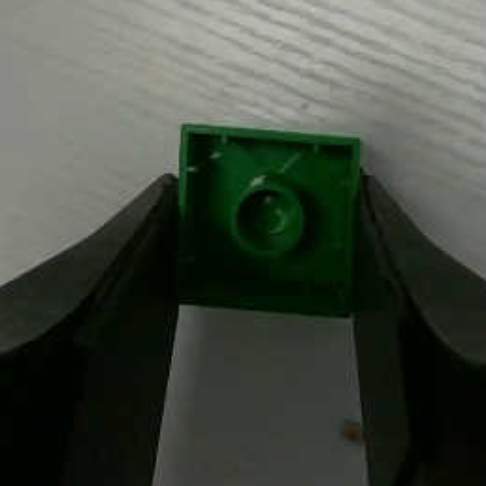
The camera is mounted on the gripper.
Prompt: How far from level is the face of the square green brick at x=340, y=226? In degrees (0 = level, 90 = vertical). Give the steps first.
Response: Normal (right, down, forward): [-0.08, 0.13, -0.99]
Up: [-0.17, 0.15, -0.97]
Result: 5 degrees

